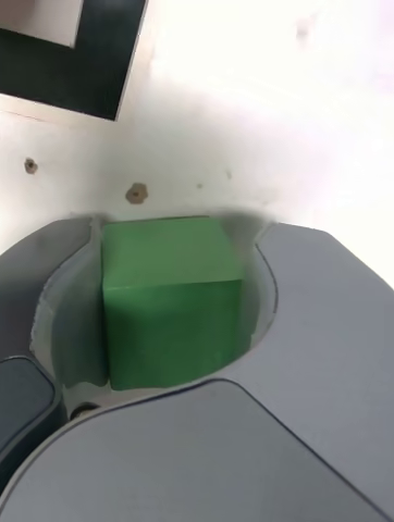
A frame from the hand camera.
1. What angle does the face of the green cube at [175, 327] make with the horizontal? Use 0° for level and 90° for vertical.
9°
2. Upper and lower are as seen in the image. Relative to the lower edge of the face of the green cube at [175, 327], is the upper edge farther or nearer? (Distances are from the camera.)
nearer
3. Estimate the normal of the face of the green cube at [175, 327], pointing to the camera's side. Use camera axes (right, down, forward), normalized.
[0.16, 0.36, -0.92]
